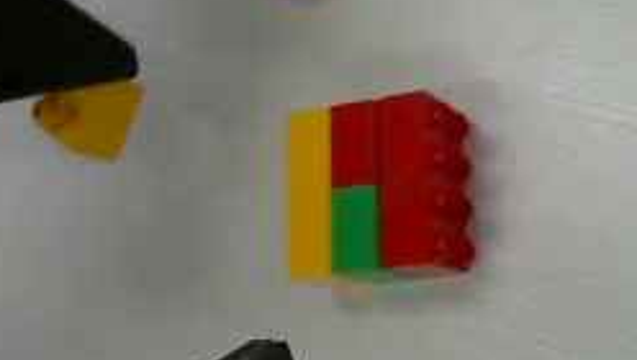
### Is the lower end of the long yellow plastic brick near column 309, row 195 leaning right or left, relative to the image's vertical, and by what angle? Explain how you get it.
Ends: lower column 310, row 281; upper column 308, row 109
Result: 1° right.

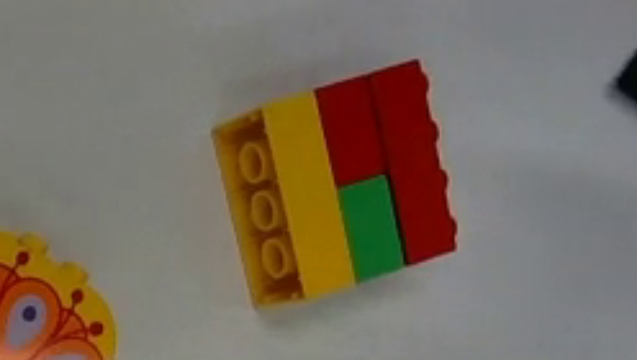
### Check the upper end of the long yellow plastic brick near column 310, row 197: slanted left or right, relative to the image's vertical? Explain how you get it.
Ends: upper column 288, row 98; lower column 331, row 293
Result: Left.

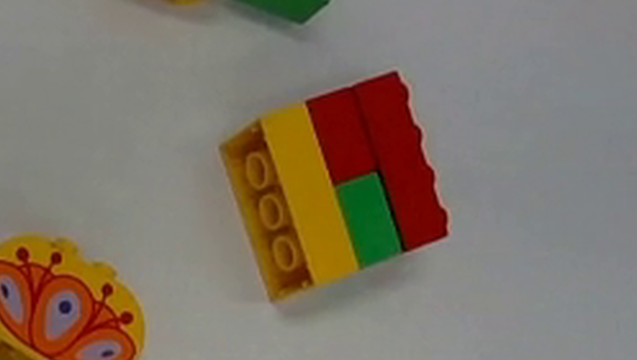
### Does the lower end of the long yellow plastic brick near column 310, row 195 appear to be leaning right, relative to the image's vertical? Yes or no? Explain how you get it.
Ends: lower column 338, row 278; upper column 280, row 110
Result: Yes.

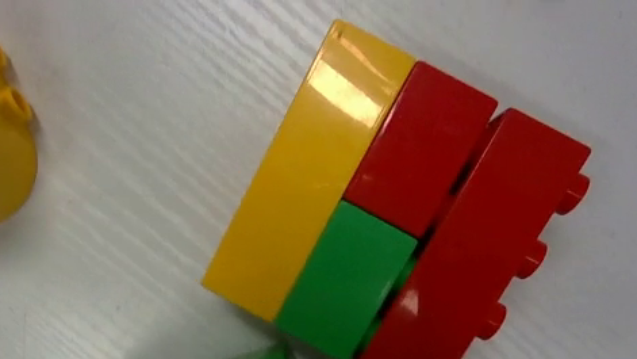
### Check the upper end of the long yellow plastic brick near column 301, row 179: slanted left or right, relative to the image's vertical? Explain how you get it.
Ends: upper column 376, row 37; lower column 236, row 304
Result: Right.

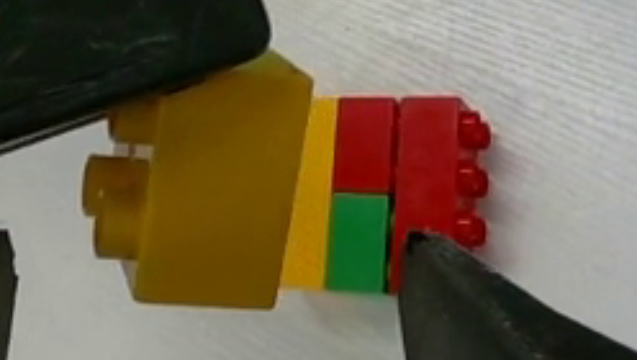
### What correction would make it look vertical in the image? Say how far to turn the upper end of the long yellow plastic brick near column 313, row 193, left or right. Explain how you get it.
Ends: upper column 325, row 97; lower column 301, row 289
Result: Turn it 7° left.

